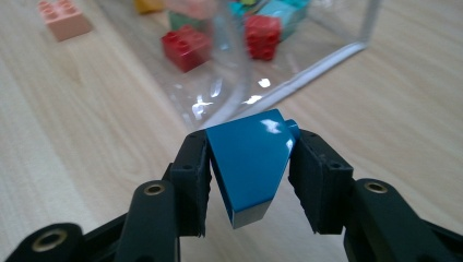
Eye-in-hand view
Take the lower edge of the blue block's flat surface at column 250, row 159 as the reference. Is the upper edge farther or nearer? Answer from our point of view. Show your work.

Normal (right, down, forward): x=0.00, y=-0.51, z=-0.86
Result: farther

